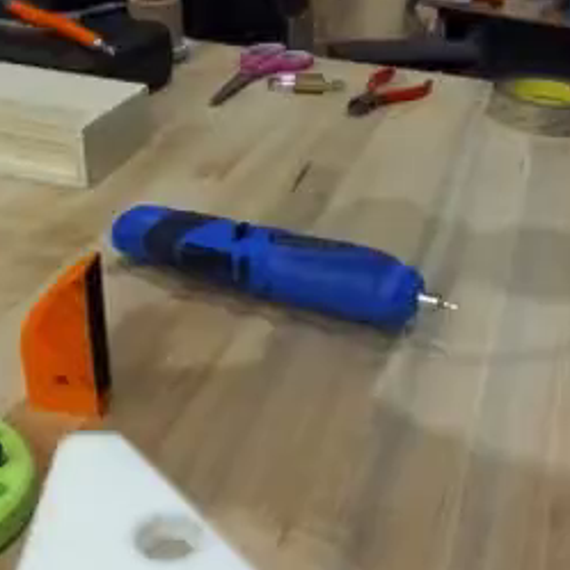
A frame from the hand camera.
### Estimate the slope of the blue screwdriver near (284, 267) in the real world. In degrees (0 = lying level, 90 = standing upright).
1 deg

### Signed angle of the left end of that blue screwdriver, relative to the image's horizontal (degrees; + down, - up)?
-14

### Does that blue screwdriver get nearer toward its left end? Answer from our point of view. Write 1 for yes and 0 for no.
0

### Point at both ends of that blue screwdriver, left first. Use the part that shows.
(114, 223) and (453, 311)

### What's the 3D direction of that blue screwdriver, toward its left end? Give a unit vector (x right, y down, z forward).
(-0.90, -0.24, 0.36)

